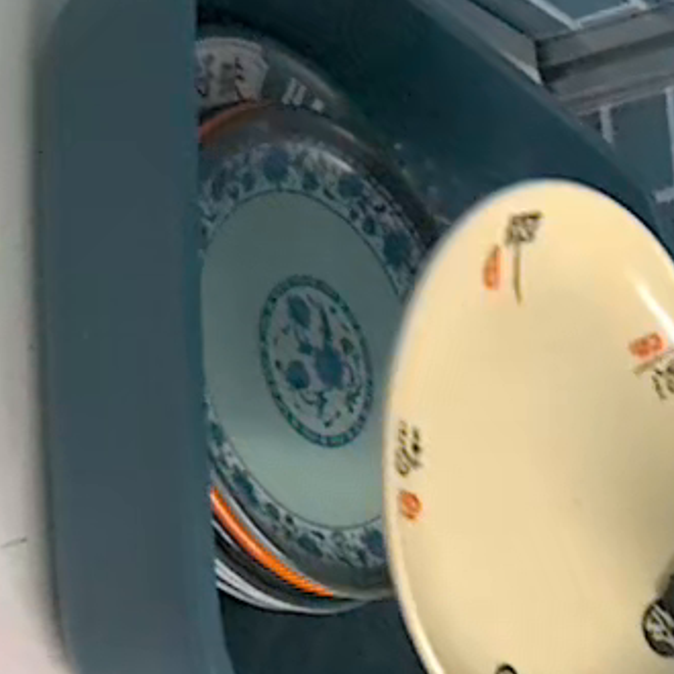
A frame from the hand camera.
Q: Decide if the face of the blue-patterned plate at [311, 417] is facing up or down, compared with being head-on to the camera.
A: up
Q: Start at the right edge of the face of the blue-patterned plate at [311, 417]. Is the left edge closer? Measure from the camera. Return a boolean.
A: true
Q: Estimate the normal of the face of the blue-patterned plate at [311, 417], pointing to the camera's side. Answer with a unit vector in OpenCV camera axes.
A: [0.79, -0.22, -0.57]
